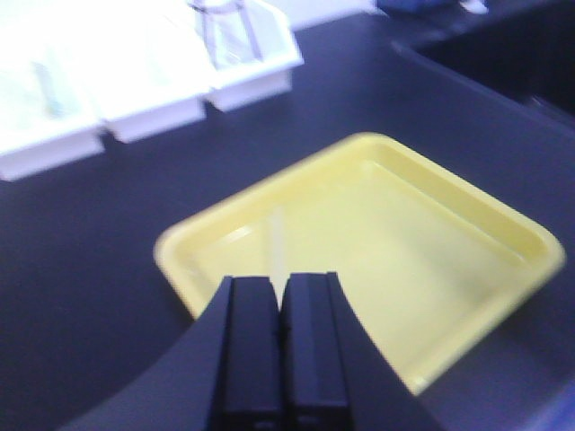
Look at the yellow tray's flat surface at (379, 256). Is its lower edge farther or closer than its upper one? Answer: closer
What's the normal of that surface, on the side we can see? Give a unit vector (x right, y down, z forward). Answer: x=-0.03, y=-0.71, z=-0.70
